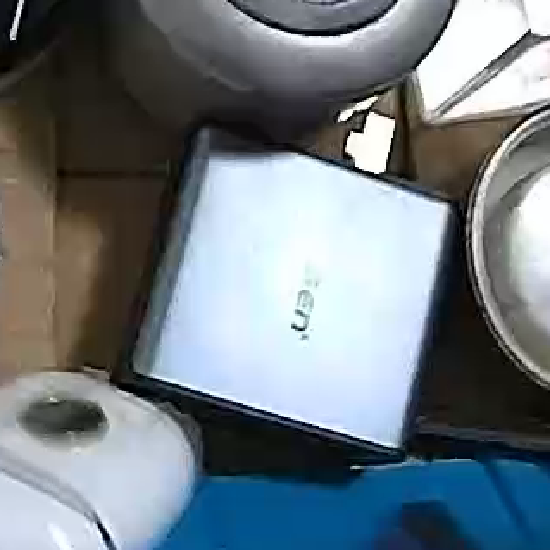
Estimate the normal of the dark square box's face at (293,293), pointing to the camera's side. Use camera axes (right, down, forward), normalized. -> (0.26, -0.19, -0.95)
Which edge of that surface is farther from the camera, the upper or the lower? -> Upper
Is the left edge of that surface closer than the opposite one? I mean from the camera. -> Yes
